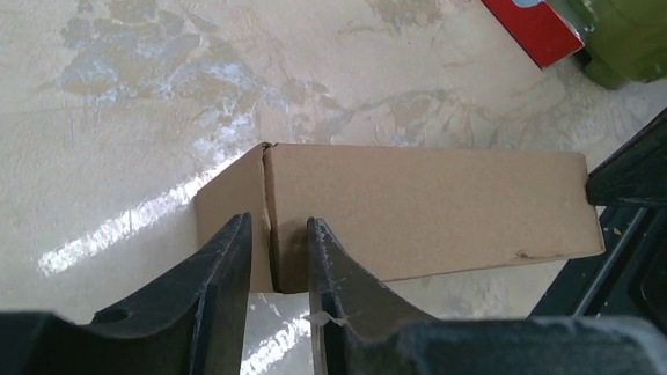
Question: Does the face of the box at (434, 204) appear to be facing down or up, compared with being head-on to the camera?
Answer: up

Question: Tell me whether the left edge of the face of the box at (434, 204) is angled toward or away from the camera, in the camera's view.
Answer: toward the camera

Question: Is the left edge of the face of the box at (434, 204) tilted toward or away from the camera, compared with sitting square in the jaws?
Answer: toward the camera

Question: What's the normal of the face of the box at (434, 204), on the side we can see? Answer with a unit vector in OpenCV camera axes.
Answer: x=0.50, y=-0.22, z=-0.84

